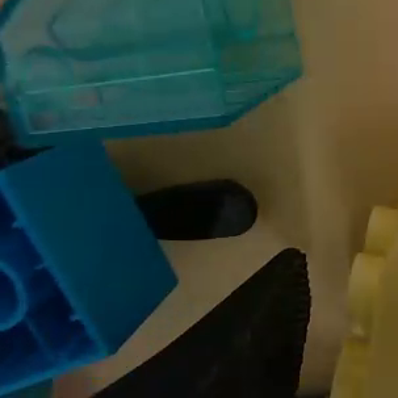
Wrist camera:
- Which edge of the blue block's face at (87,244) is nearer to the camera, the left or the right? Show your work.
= Normal (right, down, forward): x=0.82, y=-0.15, z=-0.55
Result: Left
